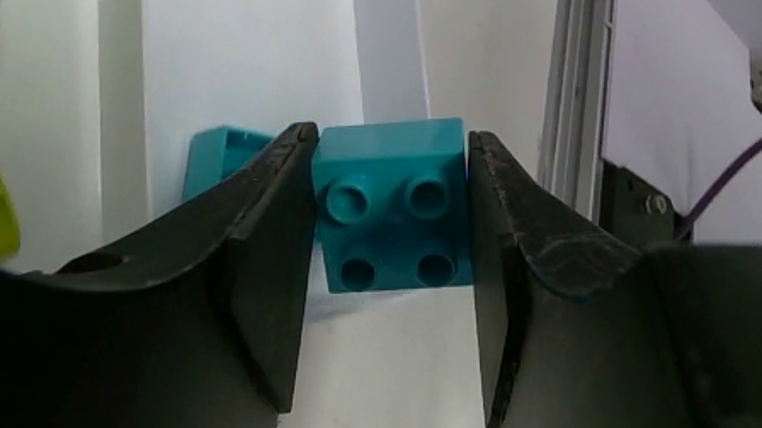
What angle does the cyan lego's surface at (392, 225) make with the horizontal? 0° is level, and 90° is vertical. 55 deg
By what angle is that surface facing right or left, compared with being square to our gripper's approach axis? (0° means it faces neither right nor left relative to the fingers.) 2 deg left
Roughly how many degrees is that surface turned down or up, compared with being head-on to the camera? 30 deg down
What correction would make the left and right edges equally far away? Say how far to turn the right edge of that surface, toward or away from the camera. turn it 5 deg away from the camera
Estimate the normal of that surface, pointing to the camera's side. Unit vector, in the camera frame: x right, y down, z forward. (-0.10, 0.49, -0.87)
